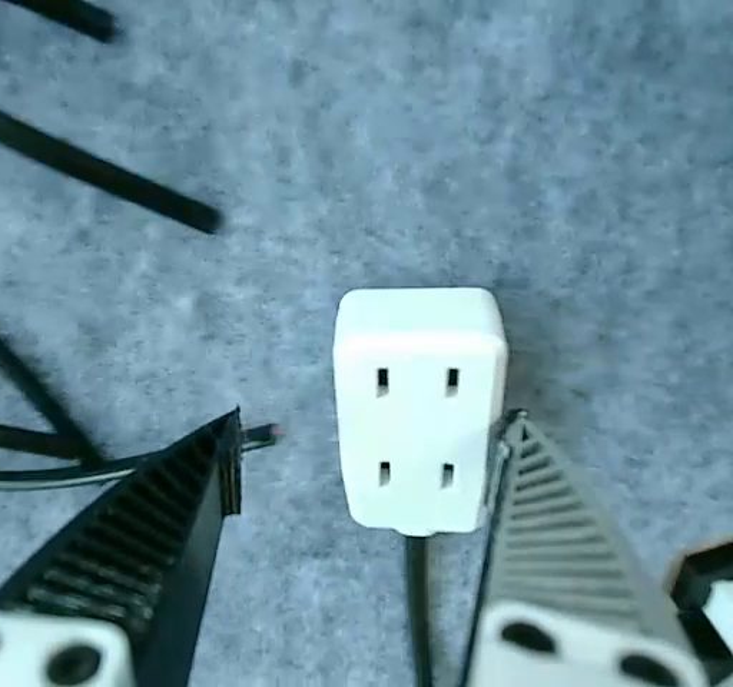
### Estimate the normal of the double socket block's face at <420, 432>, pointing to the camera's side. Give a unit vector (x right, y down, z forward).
[-0.05, 0.51, -0.86]

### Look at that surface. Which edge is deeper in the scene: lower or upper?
the lower edge

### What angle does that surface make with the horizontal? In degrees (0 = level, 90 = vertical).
8 deg

